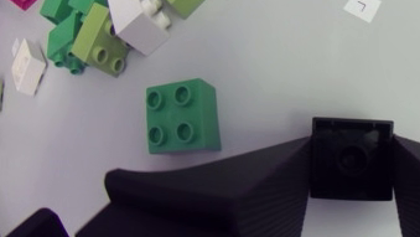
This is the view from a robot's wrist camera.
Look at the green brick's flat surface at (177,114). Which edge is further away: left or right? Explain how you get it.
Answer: Normal (right, down, forward): (-0.41, -0.13, -0.90)
Result: Left
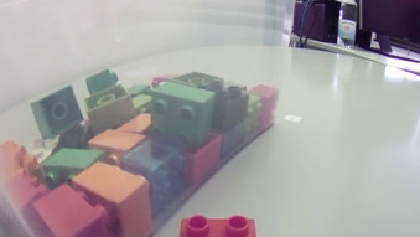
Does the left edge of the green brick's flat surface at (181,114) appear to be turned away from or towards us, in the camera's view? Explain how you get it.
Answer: Normal (right, down, forward): (0.84, 0.25, -0.47)
Result: Towards
